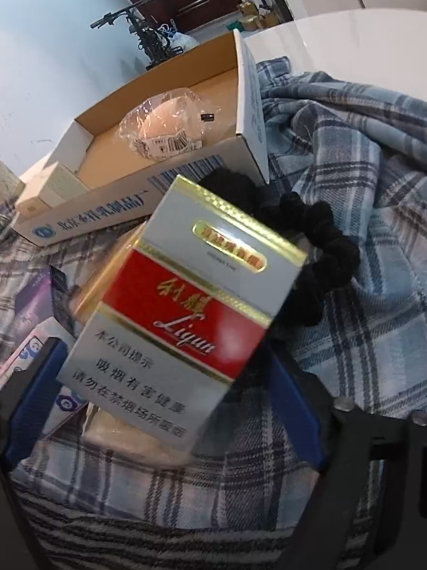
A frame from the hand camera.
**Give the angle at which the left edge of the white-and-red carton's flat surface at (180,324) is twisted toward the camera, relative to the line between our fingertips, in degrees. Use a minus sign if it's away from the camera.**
-6

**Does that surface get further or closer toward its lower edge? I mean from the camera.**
Further

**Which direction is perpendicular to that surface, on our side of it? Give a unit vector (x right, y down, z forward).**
(0.08, 0.09, -0.99)

